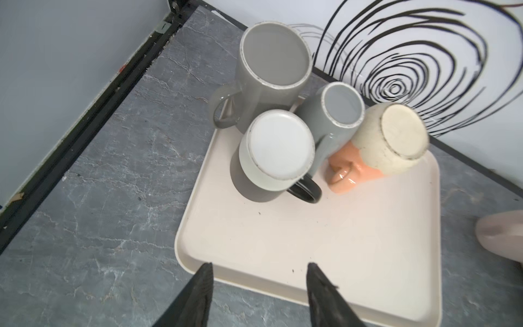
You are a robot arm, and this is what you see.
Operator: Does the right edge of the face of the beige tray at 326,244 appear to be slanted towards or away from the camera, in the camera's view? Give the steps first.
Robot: Normal (right, down, forward): [0.20, -0.25, -0.95]
Result: away
